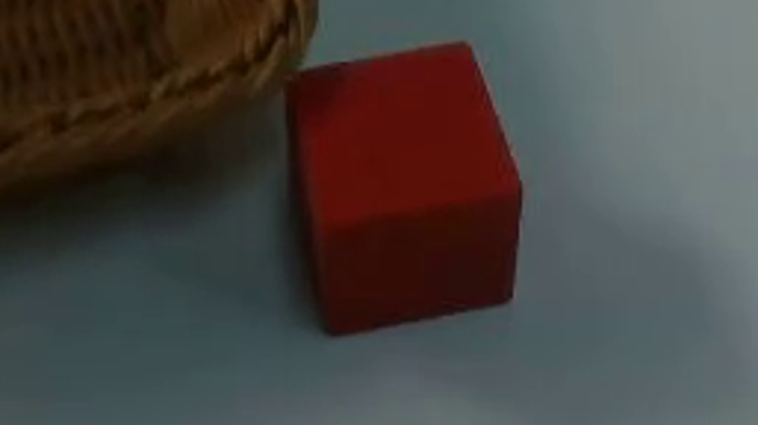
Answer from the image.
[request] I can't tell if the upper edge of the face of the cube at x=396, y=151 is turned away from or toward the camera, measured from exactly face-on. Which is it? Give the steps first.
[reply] Normal (right, down, forward): (-0.01, -0.58, -0.81)
Result: Away.
